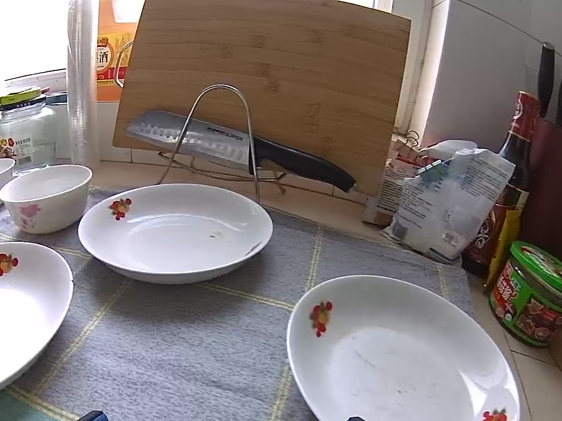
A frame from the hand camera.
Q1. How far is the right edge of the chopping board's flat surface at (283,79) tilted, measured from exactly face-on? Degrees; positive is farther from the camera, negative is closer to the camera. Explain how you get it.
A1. Normal (right, down, forward): [-0.12, 0.06, -0.99]
Result: -6

